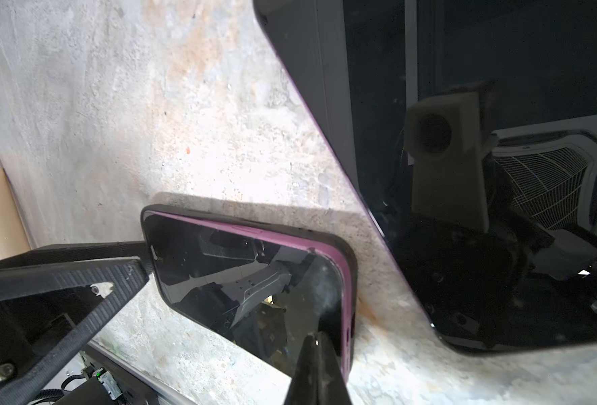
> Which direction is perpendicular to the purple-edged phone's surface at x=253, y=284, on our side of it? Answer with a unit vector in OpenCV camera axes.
[-0.52, 0.22, -0.83]
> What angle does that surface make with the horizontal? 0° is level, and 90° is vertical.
1 deg.
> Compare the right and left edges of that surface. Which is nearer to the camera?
Right.
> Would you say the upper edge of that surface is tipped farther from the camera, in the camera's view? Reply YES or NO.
NO
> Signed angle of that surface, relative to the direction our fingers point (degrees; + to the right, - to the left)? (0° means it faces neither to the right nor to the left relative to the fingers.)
-29
